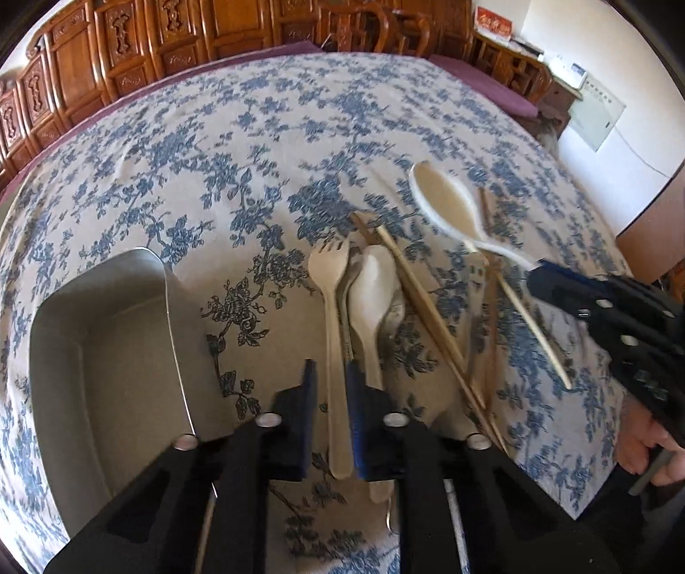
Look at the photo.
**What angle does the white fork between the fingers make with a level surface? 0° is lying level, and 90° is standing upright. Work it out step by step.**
Ends: lower 343,479; upper 325,241
Axis, upper to lower (right, down, forward): x=0.09, y=0.93, z=-0.36
Up: x=0.09, y=-0.45, z=-0.89
Result: 5°

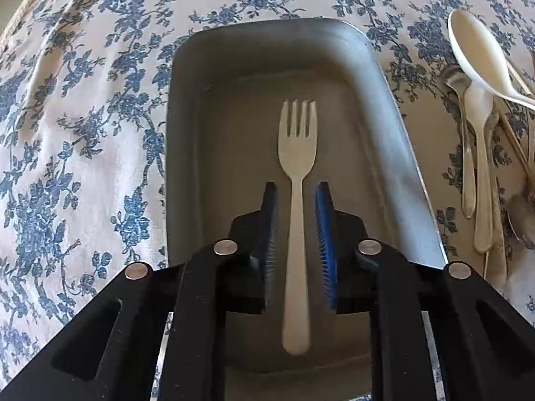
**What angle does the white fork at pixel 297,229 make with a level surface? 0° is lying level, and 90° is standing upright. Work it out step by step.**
Ends: upper 298,100; lower 296,355
Axis, lower to upper (right, down, forward): x=0.04, y=-0.97, z=0.24
Up: x=-0.04, y=-0.26, z=-0.97
Result: 1°

